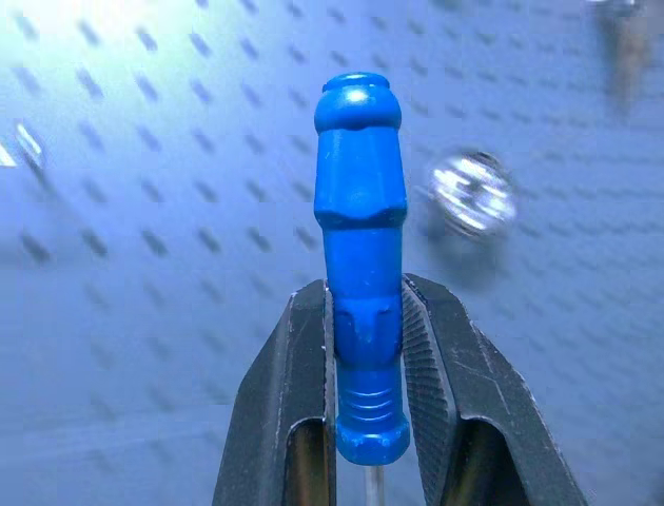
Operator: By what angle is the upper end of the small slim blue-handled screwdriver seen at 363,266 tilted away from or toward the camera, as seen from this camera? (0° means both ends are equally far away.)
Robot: 9 degrees toward
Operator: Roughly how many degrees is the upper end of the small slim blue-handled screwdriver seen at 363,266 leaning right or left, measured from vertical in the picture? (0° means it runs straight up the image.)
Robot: 3 degrees left
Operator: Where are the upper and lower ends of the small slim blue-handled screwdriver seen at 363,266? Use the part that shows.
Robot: 354,73 and 372,465
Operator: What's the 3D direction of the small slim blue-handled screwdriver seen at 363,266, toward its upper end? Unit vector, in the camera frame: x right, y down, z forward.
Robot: [-0.05, -0.99, -0.10]
